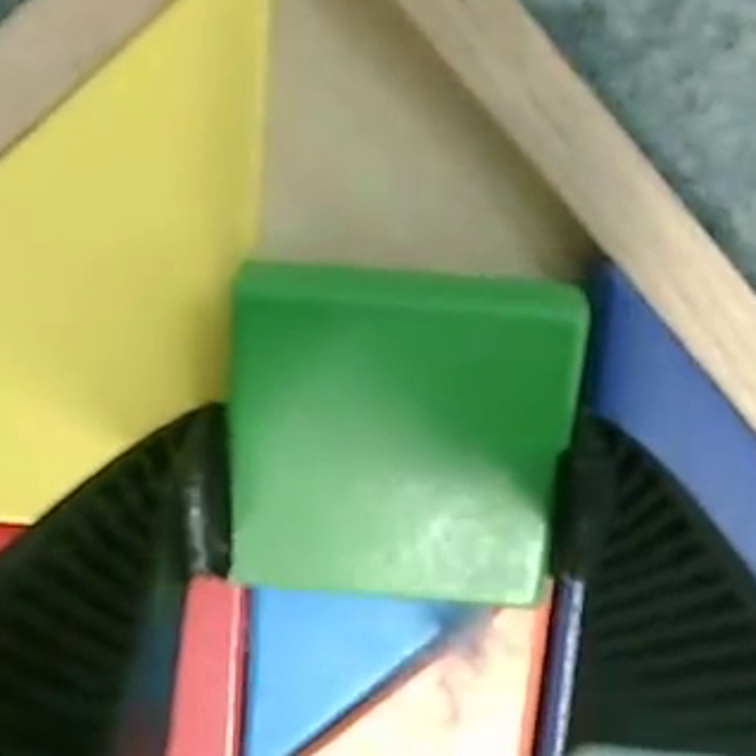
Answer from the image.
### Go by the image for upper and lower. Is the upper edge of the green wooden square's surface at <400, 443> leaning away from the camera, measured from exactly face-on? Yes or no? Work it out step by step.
Normal (right, down, forward): (-0.02, 0.36, -0.93)
Result: No.

